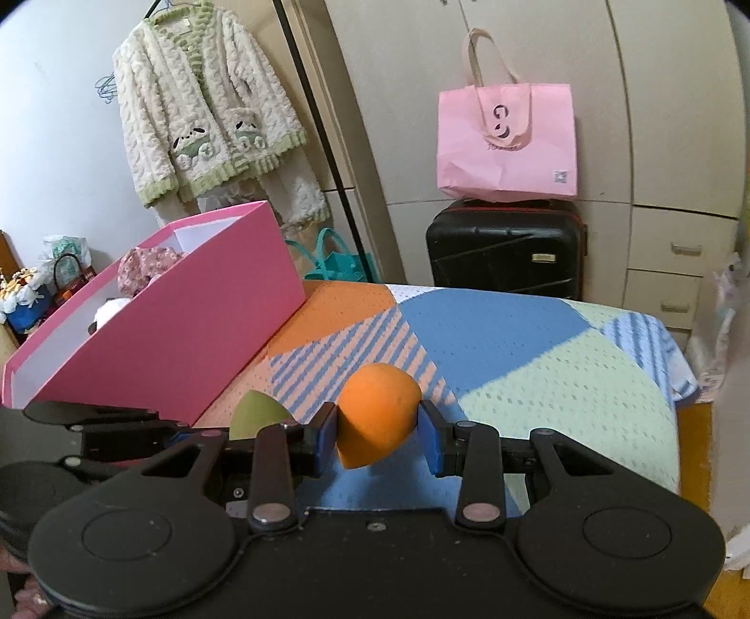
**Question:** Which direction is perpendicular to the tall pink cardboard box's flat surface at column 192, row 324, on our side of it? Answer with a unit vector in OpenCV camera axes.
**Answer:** x=0.86, y=0.08, z=-0.50

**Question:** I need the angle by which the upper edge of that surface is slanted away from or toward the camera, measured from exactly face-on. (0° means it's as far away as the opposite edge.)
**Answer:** 7 deg toward

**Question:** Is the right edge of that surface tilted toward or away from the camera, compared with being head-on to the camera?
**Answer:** away

